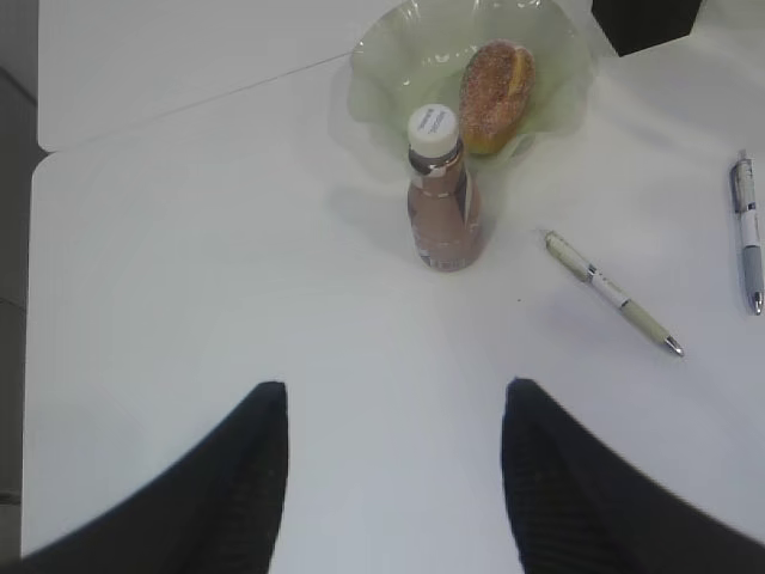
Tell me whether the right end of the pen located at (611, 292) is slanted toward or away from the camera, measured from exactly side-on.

toward

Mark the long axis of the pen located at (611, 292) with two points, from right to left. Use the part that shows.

(683, 355) and (545, 235)

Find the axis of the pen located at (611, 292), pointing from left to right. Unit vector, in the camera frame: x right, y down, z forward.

(0.59, 0.68, -0.44)

